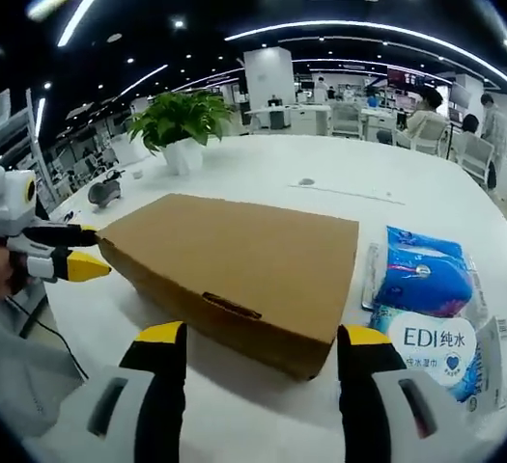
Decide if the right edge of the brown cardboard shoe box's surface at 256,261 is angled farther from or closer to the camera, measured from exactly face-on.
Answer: Closer to the camera
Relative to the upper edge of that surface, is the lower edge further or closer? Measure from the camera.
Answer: Closer
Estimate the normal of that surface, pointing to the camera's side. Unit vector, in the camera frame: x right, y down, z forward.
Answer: x=-0.11, y=-0.86, z=-0.49
